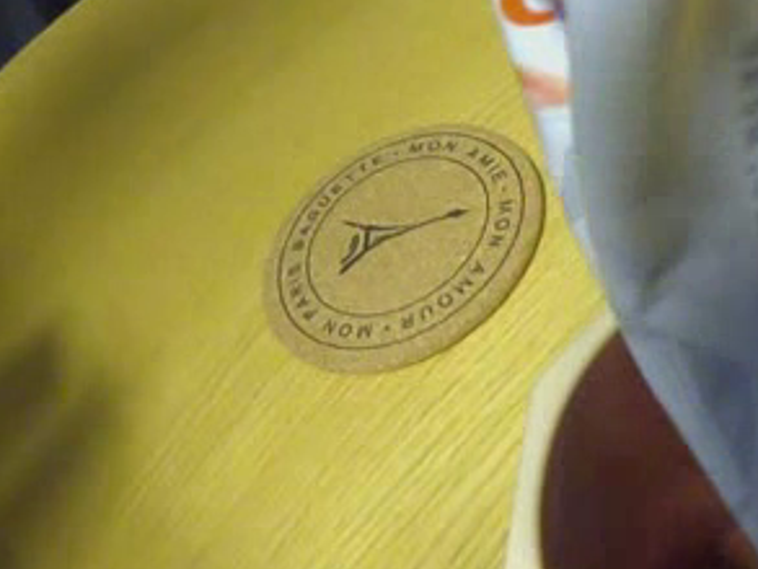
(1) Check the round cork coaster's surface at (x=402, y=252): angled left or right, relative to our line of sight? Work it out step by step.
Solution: Normal (right, down, forward): x=-0.46, y=-0.52, z=-0.72
Result: left
